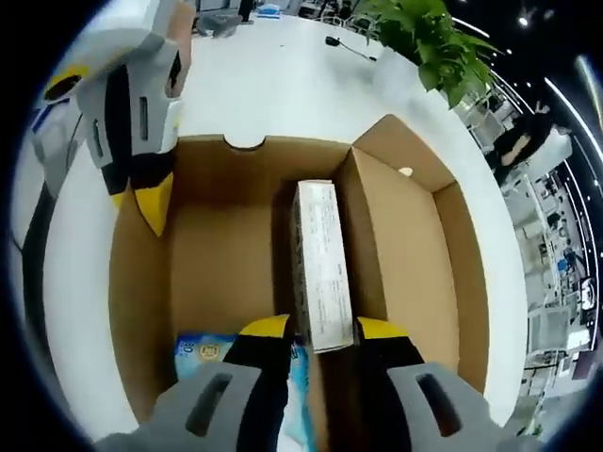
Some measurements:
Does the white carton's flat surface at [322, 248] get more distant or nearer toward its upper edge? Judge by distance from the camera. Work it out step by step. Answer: Normal (right, down, forward): x=0.17, y=-0.38, z=-0.91
Result: More distant.
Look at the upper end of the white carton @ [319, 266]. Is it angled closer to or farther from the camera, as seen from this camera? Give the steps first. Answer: Ends: upper [313, 180]; lower [326, 352]
Axis, lower to upper (right, down, forward): x=-0.04, y=-0.93, z=0.37
Result: Farther.
